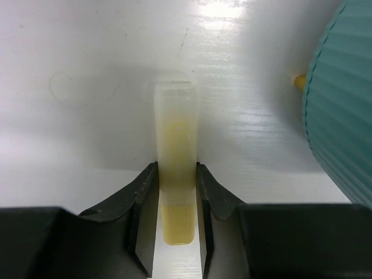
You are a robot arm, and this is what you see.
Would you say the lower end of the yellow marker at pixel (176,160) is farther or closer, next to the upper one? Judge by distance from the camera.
Farther.

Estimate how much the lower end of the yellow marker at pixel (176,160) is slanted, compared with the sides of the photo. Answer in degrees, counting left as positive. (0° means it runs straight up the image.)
-2

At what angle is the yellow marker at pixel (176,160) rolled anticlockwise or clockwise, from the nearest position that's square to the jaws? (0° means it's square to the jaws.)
0°.

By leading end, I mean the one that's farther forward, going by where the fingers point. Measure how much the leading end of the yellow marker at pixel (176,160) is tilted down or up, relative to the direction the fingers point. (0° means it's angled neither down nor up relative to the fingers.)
63° up.

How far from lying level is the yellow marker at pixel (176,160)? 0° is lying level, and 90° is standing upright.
7°.

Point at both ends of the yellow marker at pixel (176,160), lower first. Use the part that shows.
(179,244) and (173,81)

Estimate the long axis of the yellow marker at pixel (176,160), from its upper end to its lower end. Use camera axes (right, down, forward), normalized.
[0.02, 0.92, 0.39]

